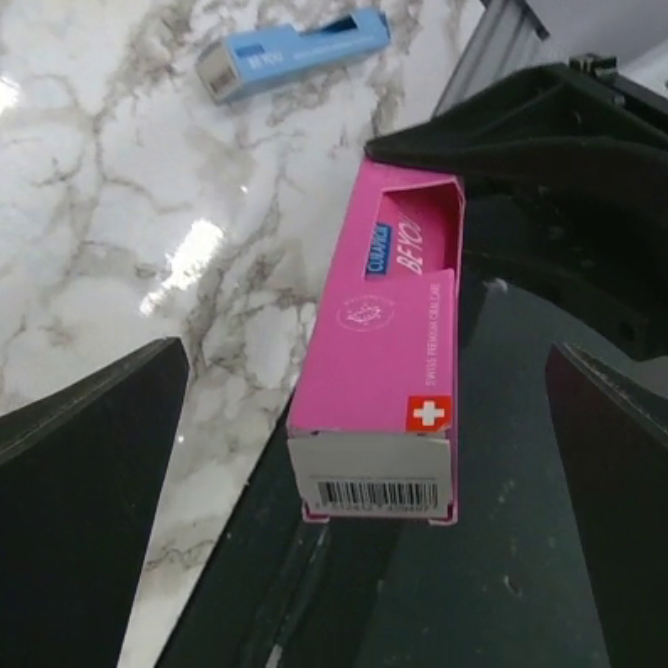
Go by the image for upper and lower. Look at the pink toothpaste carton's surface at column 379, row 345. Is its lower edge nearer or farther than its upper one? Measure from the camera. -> Nearer
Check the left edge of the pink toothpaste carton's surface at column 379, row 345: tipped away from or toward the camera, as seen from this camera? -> Away
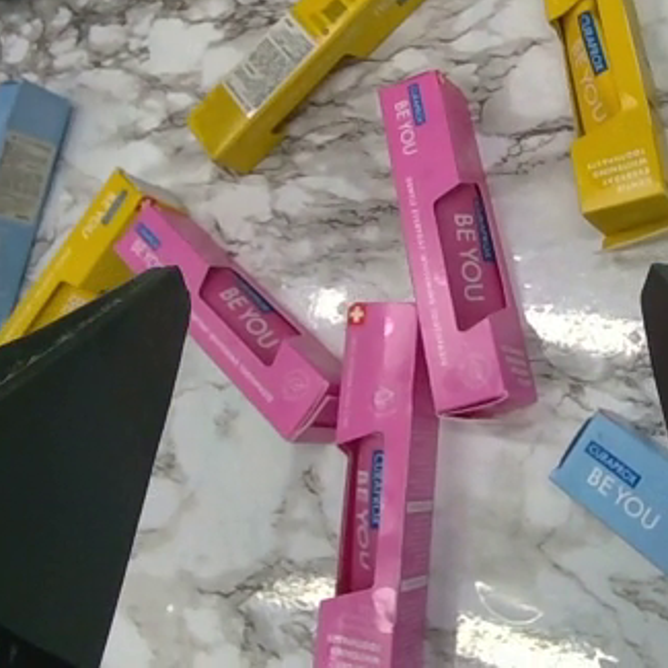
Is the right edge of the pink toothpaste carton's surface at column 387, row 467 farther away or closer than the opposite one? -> Closer
